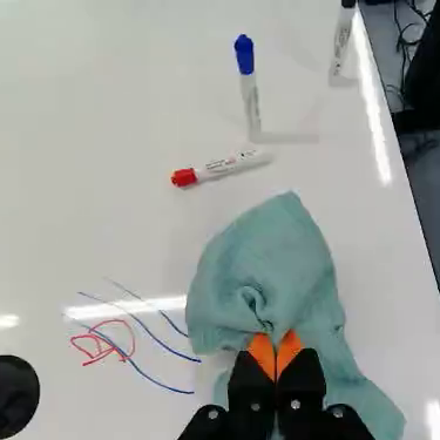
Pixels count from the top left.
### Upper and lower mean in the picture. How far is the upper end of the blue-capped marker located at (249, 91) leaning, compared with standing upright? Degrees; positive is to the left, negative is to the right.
1

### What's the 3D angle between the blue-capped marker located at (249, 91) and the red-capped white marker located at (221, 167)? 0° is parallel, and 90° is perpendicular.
90°

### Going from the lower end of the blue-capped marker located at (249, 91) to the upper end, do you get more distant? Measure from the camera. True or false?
False

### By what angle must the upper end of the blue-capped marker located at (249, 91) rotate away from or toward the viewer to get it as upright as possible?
Turn it 1° toward the viewer

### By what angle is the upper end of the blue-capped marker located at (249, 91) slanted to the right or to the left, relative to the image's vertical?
7° to the left

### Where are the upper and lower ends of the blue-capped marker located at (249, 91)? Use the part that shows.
(242, 34) and (255, 139)

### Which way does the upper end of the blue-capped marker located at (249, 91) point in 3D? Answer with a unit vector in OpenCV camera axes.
x=-0.20, y=-0.42, z=-0.88

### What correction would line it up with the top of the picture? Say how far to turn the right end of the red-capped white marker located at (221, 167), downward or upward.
Turn it 17° downward

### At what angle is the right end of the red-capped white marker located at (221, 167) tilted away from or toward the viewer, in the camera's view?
1° toward the viewer

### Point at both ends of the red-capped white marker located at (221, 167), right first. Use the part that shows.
(270, 153) and (172, 182)

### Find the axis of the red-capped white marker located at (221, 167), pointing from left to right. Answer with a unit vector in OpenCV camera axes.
x=0.95, y=-0.31, z=-0.07

